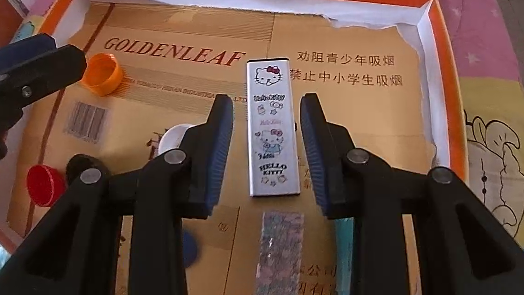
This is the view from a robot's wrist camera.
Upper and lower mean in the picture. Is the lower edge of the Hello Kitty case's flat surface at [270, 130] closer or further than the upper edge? Closer
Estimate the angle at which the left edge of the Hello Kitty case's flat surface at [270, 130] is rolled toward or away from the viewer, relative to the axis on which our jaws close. Away by 5°
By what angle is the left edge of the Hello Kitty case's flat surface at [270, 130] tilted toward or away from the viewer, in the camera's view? Away by 4°
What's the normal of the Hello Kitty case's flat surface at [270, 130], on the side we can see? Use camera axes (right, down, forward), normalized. [-0.10, -0.18, -0.98]
